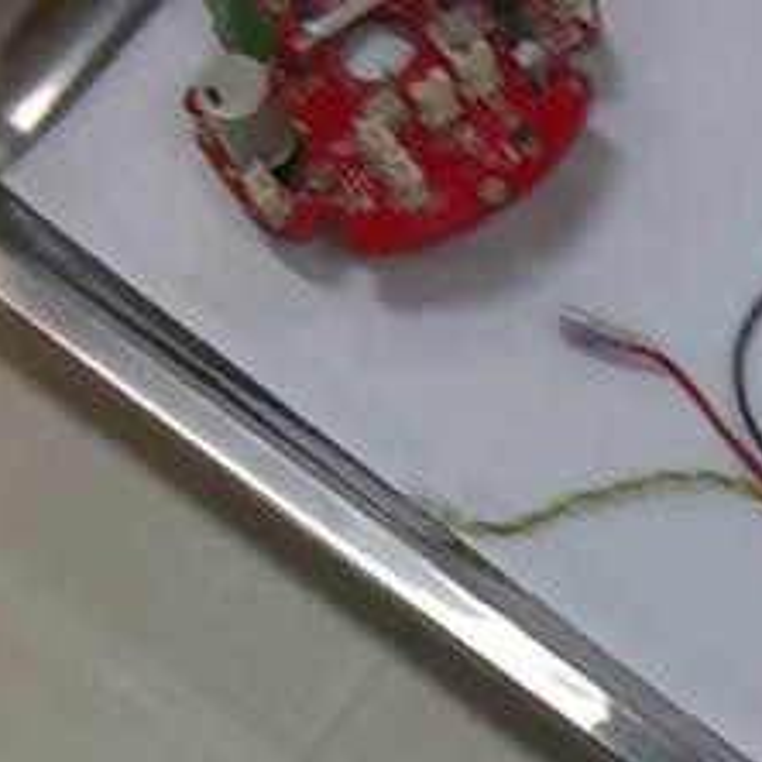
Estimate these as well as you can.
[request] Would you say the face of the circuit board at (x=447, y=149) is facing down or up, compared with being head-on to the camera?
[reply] Up.
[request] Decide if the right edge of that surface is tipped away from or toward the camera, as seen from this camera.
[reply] Toward the camera.
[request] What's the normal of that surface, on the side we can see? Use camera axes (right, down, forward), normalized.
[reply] (-0.30, -0.52, -0.80)
